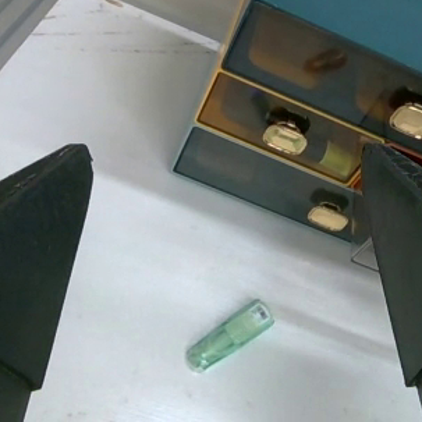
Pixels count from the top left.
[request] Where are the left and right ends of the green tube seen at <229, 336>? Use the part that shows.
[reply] <189, 365> and <268, 309>
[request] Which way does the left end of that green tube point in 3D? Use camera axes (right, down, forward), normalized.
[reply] (-0.78, 0.40, -0.48)
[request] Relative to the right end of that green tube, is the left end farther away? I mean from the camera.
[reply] no
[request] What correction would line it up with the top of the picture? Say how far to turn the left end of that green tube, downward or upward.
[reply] turn it up by 35 degrees
